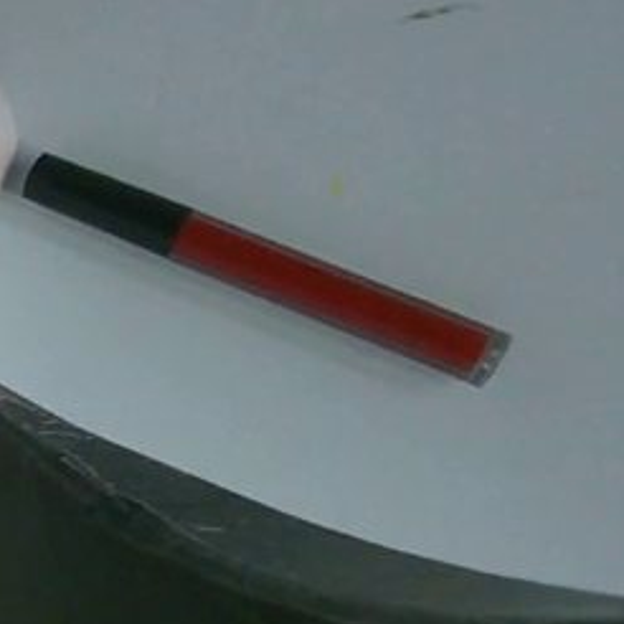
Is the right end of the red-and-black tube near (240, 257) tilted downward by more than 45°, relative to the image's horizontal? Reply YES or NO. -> NO
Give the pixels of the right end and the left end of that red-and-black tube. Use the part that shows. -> (498, 363) and (28, 169)
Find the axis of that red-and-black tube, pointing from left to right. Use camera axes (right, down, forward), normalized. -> (0.90, 0.44, 0.03)
